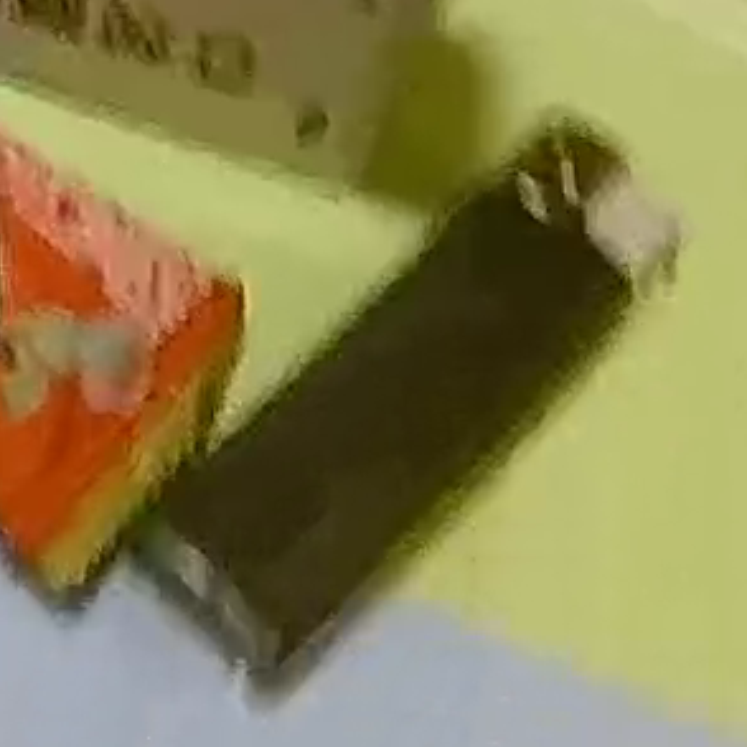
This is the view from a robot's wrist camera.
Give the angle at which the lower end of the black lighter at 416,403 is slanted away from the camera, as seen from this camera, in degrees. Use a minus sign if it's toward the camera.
-35
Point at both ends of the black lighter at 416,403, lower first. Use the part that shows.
192,638 and 627,159
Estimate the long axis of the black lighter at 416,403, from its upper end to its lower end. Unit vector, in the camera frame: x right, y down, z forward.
x=-0.58, y=0.60, z=-0.55
